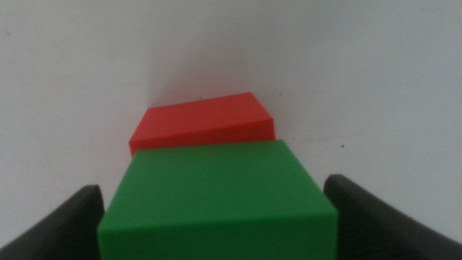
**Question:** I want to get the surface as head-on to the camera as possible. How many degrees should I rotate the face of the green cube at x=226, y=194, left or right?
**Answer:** Turn it left by 4 deg.

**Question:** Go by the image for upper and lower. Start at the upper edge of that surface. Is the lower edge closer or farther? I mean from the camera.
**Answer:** Closer.

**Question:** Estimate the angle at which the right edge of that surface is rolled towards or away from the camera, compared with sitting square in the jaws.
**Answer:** Away by 3 deg.

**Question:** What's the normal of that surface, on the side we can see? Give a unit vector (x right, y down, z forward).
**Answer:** x=0.03, y=-0.95, z=-0.32

